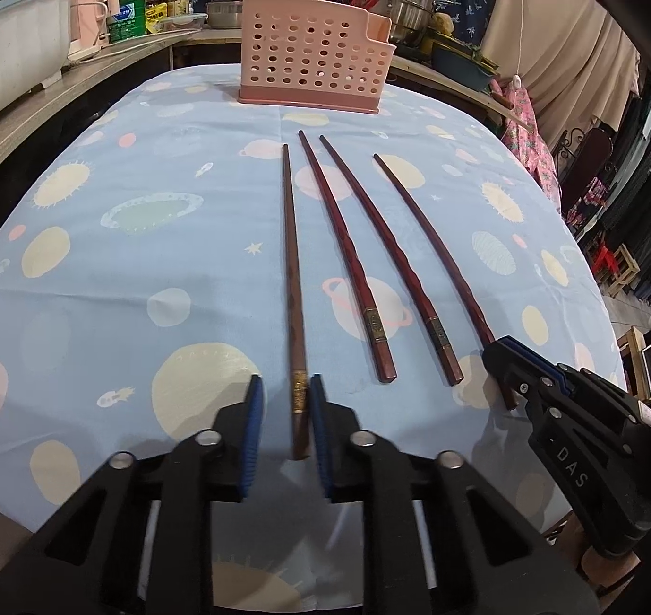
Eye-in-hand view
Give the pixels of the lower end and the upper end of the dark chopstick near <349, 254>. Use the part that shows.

<389, 382> and <299, 131>

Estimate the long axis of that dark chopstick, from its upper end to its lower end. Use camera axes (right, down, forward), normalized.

[0.22, 0.86, -0.45]

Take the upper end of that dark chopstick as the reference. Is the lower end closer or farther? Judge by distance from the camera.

Closer.

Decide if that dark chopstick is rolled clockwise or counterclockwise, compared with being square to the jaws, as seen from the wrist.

Counterclockwise.

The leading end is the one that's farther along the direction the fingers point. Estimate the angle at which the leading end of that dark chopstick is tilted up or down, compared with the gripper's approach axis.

Up by 45 degrees.

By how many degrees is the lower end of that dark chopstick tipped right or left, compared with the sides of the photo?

Right by 20 degrees.

